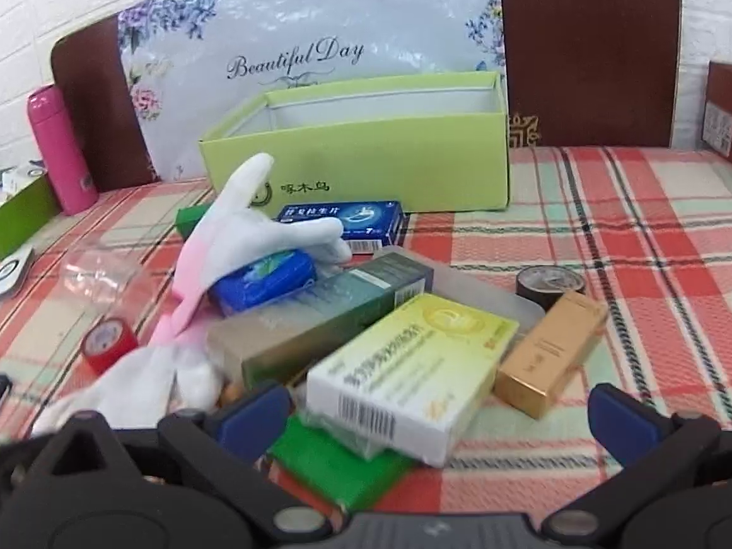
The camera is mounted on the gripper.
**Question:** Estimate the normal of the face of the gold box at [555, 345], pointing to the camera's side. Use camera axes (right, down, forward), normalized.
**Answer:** (-0.13, -0.79, -0.60)

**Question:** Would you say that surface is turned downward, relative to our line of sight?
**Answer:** no

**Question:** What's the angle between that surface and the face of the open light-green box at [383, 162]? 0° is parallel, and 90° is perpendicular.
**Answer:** 89°

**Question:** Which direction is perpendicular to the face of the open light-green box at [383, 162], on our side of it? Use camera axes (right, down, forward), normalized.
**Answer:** (-0.19, 0.63, -0.75)

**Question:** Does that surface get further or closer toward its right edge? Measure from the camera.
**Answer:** closer

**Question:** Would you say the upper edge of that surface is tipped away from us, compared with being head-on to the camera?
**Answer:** no

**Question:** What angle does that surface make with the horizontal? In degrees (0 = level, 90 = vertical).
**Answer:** 89°

